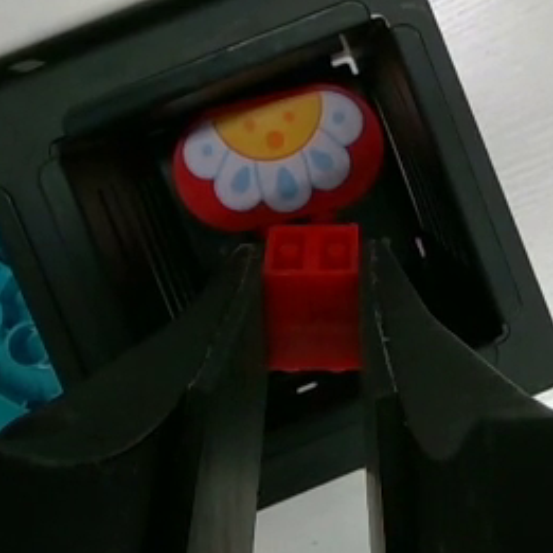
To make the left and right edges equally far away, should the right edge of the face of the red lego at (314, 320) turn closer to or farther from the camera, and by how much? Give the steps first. Normal (right, down, forward): [0.05, 0.42, -0.91]
Result: Turn it closer to the camera by 6°.
